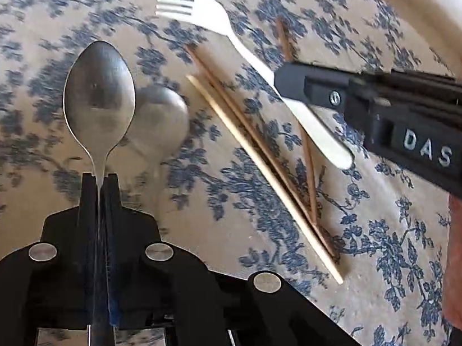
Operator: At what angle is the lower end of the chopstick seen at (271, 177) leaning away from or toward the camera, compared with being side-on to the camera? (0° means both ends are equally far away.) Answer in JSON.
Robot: {"direction": "toward", "degrees": 11}
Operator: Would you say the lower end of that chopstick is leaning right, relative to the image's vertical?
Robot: Yes
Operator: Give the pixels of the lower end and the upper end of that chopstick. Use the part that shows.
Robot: (341, 284) and (191, 72)
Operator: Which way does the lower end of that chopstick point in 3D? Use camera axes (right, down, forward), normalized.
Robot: (0.56, 0.79, -0.24)
